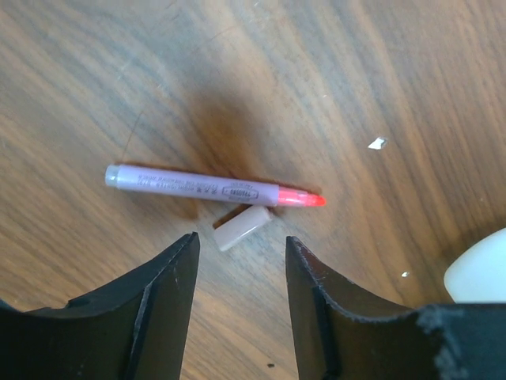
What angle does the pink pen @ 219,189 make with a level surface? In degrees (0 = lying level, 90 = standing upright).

1°.

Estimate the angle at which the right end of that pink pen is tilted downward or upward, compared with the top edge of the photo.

7° downward.

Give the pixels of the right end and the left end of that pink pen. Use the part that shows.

325,201 and 105,176

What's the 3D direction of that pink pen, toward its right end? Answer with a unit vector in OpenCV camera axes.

[0.98, 0.12, 0.14]

